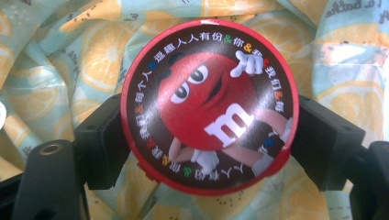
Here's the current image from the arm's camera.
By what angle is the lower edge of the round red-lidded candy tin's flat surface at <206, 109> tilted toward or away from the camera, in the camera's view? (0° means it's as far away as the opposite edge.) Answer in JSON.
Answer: {"direction": "toward", "degrees": 5}
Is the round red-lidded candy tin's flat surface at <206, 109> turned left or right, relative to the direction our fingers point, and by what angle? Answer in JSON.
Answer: {"direction": "left", "degrees": 2}
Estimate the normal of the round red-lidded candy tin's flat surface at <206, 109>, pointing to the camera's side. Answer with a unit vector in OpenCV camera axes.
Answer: (-0.02, -0.09, -1.00)
